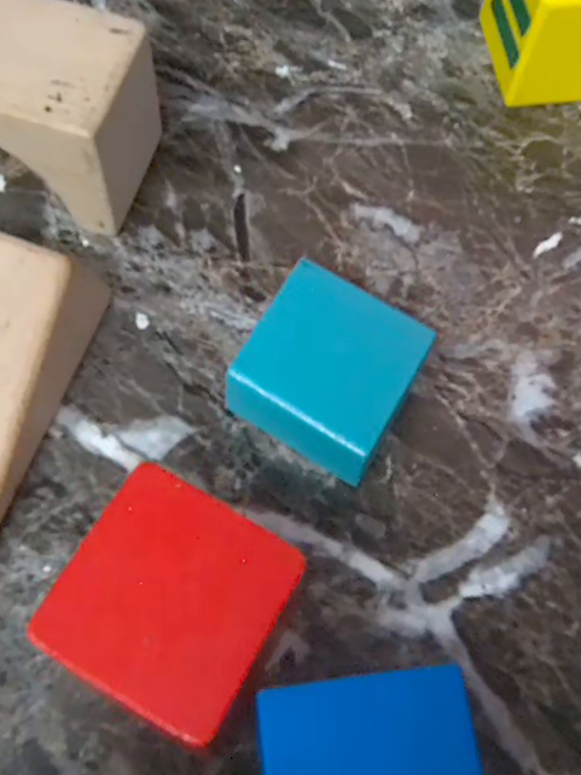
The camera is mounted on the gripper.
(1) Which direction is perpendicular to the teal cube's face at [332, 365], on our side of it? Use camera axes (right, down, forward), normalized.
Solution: [0.03, -0.44, -0.90]
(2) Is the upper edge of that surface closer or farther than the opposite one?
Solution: farther
